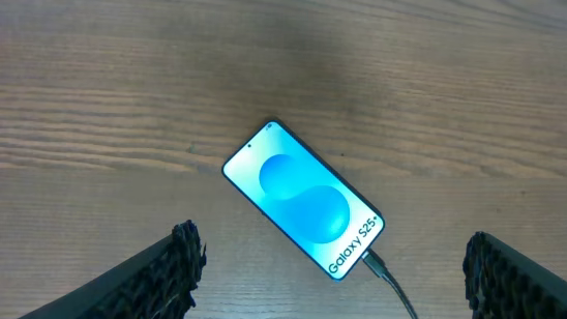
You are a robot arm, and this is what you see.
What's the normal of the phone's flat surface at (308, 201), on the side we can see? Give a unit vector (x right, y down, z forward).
(-0.03, -0.17, -0.98)

